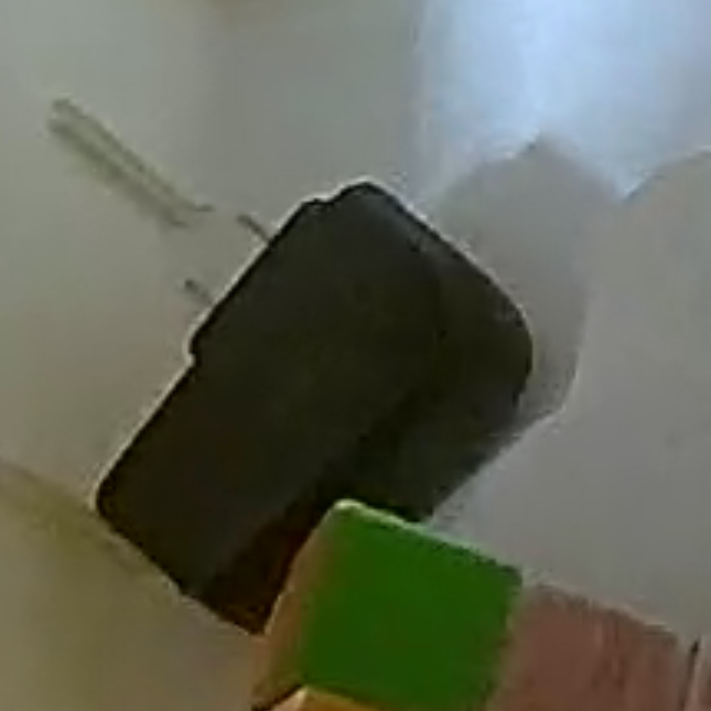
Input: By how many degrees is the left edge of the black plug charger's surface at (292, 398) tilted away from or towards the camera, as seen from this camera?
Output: 28° away from the camera
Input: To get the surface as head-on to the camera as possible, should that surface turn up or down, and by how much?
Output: Turn it 18° down
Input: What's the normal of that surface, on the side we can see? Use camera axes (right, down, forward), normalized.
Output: x=-0.43, y=-0.29, z=-0.86
